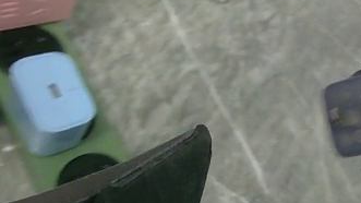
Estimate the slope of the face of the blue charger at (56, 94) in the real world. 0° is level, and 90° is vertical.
1°.
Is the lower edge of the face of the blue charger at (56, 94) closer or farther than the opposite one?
Closer.
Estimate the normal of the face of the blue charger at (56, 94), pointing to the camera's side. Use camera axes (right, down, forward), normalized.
[0.29, -0.36, -0.89]
